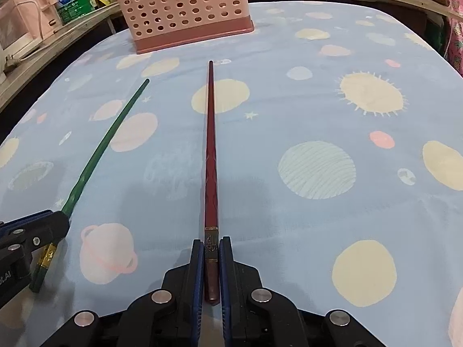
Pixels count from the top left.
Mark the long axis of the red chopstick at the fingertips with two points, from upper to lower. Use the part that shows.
(210, 61) and (212, 304)

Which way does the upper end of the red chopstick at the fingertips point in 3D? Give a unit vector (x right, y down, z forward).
x=-0.06, y=-0.75, z=0.65

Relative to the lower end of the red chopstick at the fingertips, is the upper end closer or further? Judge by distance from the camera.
further

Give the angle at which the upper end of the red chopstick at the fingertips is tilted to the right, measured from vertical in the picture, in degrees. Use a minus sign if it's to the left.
-1

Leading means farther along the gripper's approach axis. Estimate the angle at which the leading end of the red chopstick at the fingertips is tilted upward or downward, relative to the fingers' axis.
37 degrees up

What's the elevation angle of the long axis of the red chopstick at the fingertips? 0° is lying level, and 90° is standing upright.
1 degree

